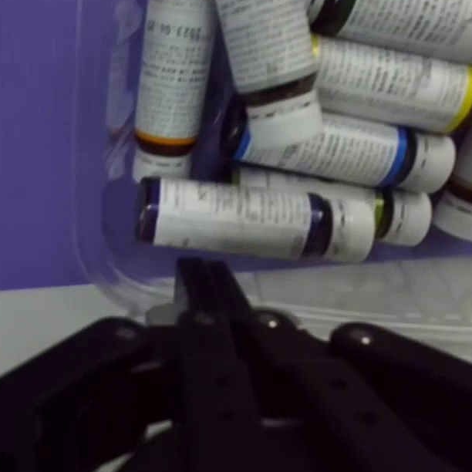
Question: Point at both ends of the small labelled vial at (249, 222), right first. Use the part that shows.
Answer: (373, 239) and (137, 207)

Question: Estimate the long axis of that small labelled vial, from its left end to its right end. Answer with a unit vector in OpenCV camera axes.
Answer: [0.93, 0.13, 0.34]

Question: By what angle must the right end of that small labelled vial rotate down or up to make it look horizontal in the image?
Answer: turn it up by 8 degrees

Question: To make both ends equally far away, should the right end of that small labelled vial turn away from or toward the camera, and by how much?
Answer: turn it toward the camera by 22 degrees

